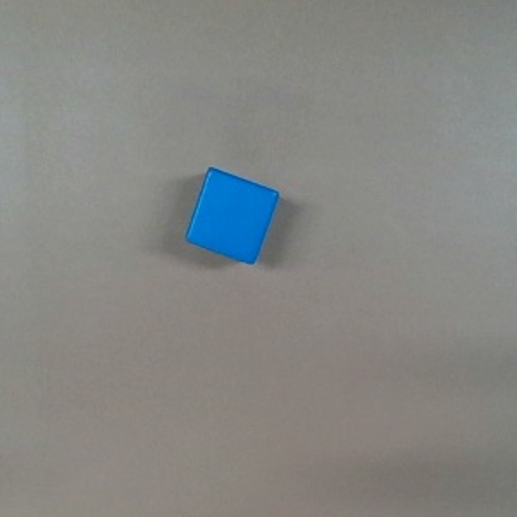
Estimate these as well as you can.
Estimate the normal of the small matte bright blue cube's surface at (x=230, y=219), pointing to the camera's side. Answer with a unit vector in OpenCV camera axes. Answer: x=0.09, y=0.06, z=-0.99
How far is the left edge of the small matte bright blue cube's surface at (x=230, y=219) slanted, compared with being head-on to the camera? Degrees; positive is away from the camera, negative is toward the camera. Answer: -3
